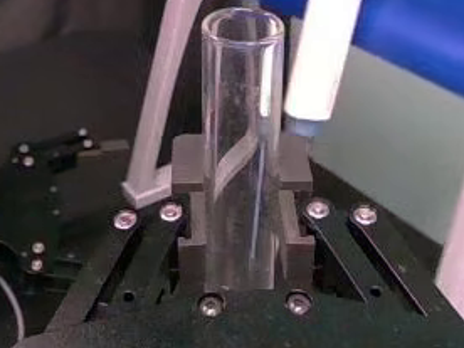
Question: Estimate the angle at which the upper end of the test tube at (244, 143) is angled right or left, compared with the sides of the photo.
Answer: 1° right

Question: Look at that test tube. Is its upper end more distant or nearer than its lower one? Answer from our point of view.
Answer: nearer

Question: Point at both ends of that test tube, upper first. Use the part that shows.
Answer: (245, 8) and (242, 292)

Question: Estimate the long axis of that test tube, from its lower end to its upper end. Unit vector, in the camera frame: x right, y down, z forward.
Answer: (0.01, -0.87, -0.50)

